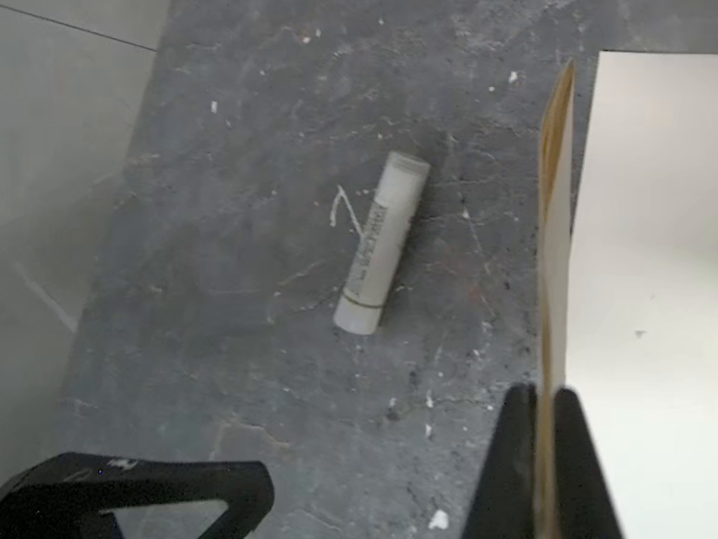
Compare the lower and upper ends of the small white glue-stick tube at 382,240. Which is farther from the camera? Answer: The lower end.
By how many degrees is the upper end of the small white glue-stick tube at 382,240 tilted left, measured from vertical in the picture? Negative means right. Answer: -18
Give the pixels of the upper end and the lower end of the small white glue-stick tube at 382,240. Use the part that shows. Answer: 411,155 and 352,332
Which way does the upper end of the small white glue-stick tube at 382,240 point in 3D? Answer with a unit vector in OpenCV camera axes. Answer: x=0.29, y=-0.92, z=-0.26
